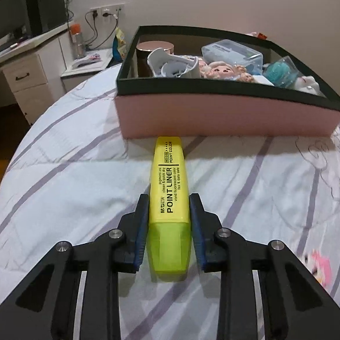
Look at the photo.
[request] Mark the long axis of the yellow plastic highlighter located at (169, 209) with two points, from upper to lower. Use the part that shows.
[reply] (169, 136) and (167, 281)
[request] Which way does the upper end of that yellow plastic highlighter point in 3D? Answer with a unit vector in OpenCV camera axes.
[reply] [0.01, -0.82, 0.57]
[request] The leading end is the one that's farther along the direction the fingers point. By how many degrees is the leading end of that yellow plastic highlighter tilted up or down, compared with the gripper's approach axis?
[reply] Up by 35 degrees
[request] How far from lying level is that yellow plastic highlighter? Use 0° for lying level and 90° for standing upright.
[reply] 0 degrees
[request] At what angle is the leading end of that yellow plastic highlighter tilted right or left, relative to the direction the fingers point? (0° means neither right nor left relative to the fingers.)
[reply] Right by 1 degree
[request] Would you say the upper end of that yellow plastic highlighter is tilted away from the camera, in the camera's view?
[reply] Yes
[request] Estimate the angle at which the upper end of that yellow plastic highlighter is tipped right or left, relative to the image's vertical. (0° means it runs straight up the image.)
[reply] Right by 1 degree
